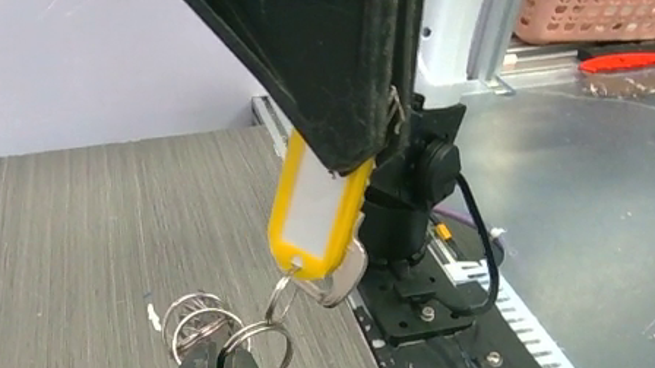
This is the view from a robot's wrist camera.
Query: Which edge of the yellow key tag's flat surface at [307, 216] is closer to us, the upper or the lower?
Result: upper
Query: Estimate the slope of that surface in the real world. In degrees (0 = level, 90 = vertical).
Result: 72 degrees
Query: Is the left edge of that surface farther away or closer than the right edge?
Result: farther away
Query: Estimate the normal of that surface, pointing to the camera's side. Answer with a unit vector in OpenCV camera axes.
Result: (-0.53, 0.13, -0.84)
